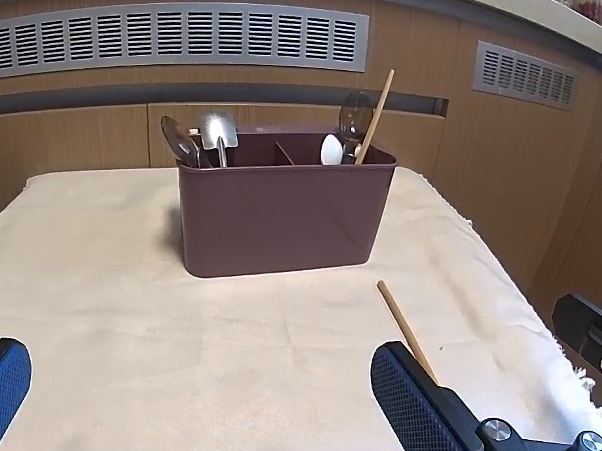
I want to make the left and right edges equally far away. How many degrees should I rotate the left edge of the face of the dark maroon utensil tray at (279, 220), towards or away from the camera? turn it 18° away from the camera
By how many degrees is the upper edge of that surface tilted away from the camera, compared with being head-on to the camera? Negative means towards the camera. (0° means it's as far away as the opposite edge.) -34
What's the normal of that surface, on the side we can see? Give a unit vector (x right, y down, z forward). x=0.30, y=0.55, z=-0.78
